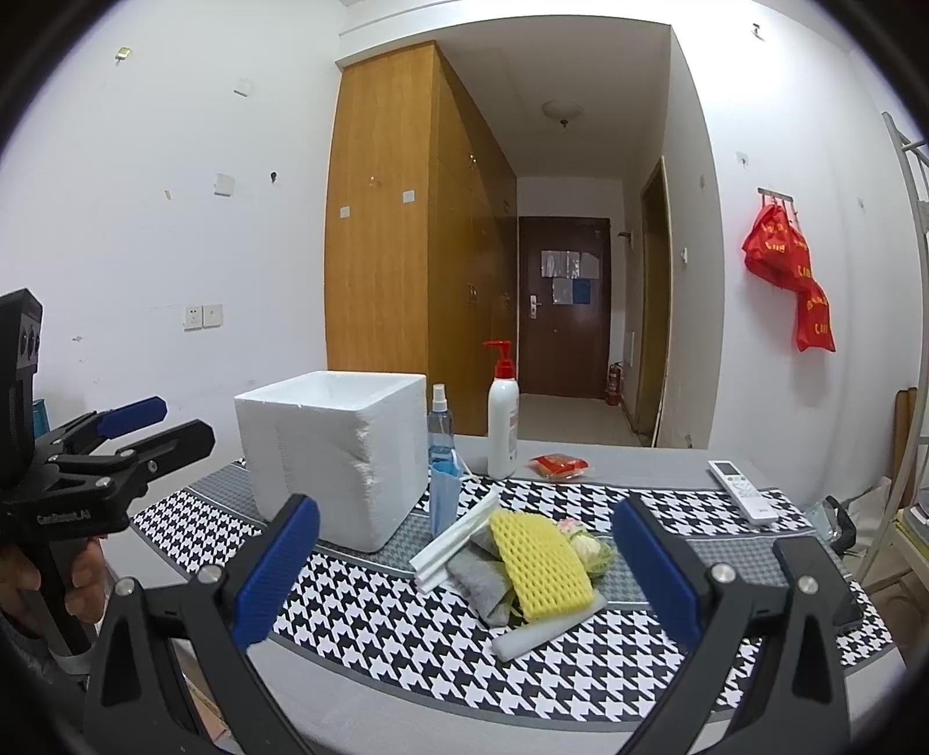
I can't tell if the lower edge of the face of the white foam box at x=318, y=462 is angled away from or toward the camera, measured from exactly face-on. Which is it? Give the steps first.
Normal (right, down, forward): (-0.23, 0.18, -0.96)
Result: Away from the camera.
